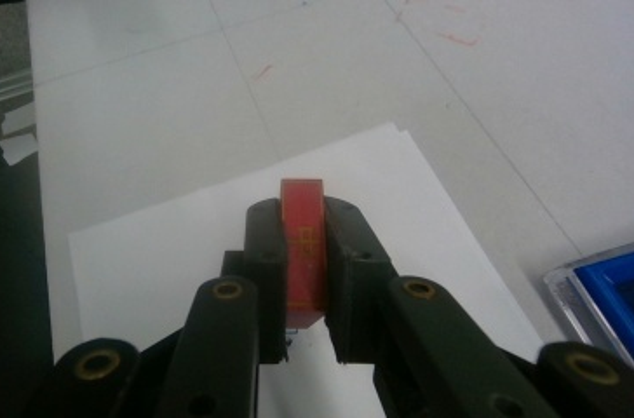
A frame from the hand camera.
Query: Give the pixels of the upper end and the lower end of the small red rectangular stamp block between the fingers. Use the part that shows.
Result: <303, 179> and <307, 328>
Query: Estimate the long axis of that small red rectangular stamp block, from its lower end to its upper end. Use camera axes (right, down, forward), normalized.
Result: [-0.04, -0.89, 0.45]
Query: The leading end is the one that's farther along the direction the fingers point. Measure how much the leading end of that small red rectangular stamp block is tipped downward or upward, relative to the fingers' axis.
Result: upward by 45°
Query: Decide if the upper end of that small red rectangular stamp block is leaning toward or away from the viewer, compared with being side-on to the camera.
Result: away from the viewer
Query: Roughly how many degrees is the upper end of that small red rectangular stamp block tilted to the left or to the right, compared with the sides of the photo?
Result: to the left by 2°
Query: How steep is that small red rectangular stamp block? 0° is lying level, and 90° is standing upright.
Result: 0°
